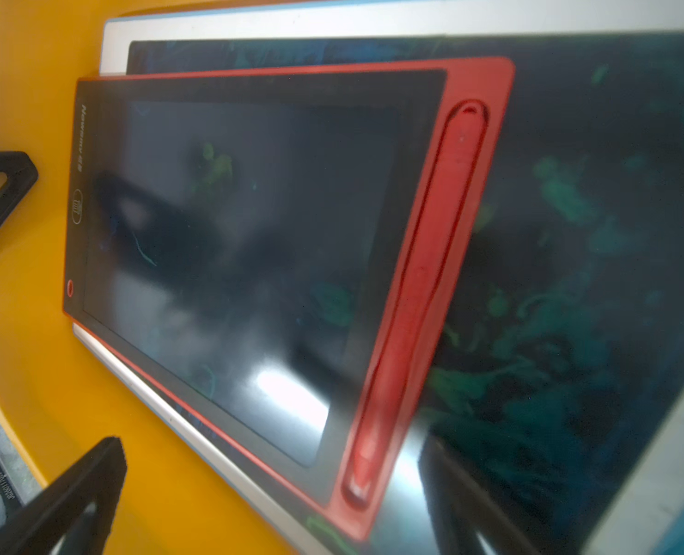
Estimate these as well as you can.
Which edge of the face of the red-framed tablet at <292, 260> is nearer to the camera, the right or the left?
right
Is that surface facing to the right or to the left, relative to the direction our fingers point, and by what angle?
left by 36 deg
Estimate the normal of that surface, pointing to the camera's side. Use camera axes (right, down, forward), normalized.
(-0.38, 0.07, -0.92)
